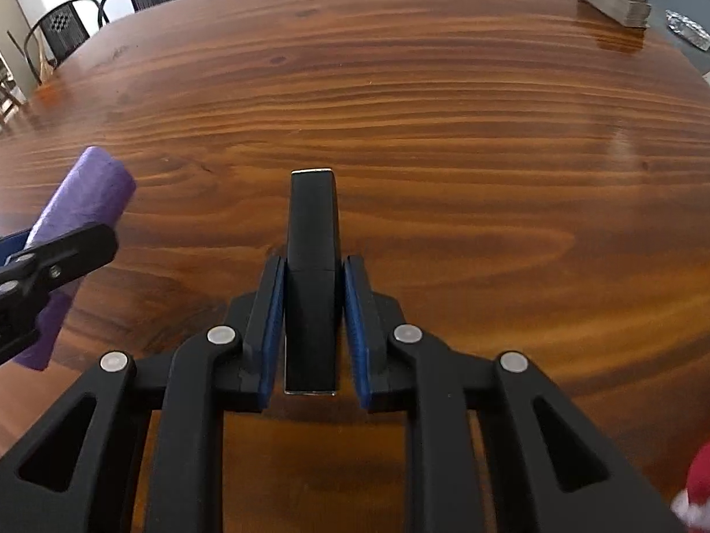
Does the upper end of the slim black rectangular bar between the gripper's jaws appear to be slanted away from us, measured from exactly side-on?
yes

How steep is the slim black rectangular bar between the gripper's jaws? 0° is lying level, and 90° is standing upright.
7 degrees

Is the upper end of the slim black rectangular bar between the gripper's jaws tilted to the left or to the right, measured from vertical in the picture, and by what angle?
right by 1 degree

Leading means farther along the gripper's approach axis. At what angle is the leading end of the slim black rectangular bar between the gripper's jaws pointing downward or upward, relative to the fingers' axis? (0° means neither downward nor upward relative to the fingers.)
up by 40 degrees

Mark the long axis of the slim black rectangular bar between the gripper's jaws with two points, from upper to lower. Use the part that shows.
(314, 168) and (311, 394)

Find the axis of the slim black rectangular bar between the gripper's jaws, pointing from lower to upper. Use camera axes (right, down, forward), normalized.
(-0.04, -0.93, 0.36)

